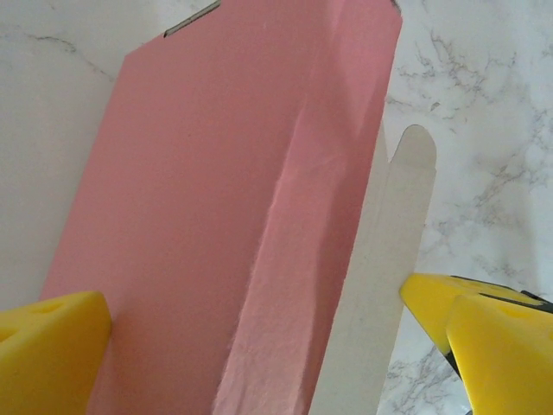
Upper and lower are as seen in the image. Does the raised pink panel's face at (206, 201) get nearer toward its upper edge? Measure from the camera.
nope
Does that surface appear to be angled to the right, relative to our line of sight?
nope
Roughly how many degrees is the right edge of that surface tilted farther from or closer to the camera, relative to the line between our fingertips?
closer by 40°
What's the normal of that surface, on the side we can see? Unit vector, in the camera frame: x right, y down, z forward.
(-0.64, -0.28, -0.71)
